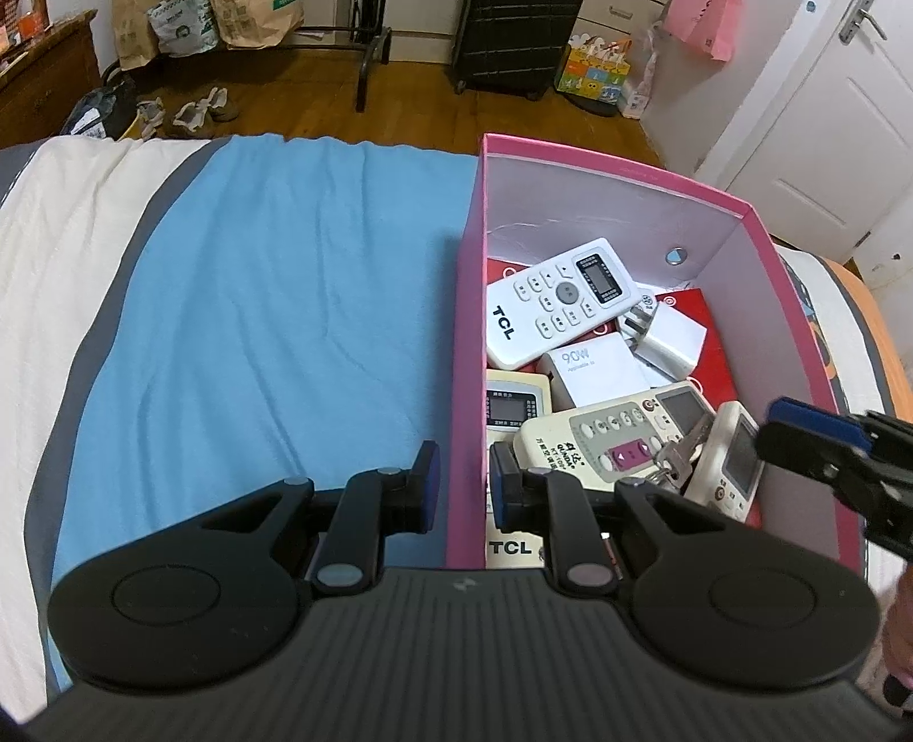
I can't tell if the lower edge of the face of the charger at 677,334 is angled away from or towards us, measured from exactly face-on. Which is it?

Towards.

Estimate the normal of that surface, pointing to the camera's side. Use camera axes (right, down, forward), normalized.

(0.03, -0.46, -0.89)

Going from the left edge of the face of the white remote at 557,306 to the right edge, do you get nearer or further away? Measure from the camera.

Further away.

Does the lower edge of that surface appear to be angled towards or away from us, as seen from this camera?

Towards.

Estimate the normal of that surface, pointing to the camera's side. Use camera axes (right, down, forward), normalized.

(0.09, -0.29, -0.95)

